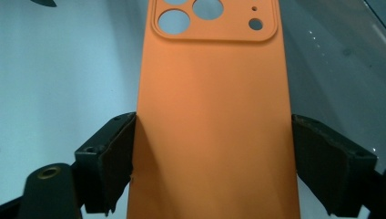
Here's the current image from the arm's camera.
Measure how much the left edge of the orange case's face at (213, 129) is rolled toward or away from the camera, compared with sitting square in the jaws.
1 degree away.
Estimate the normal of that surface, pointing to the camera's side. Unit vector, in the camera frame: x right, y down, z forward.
(-0.02, -0.22, -0.98)
